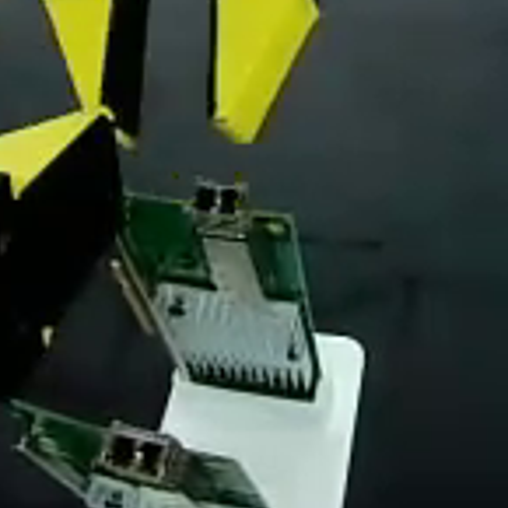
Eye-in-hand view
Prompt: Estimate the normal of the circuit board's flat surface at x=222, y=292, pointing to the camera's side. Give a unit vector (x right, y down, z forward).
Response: [-0.20, 0.82, -0.54]

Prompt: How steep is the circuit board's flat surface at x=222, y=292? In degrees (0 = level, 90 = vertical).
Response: 89 degrees

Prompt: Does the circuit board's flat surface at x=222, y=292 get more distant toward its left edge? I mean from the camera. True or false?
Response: true

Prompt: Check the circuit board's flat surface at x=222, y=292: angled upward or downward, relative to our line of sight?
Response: down

